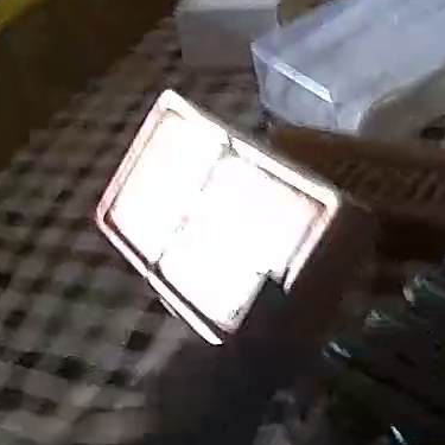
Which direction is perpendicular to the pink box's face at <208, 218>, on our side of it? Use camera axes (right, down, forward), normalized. [-0.66, -0.35, -0.67]
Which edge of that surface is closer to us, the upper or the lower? The lower edge
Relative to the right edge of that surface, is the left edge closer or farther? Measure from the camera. Farther
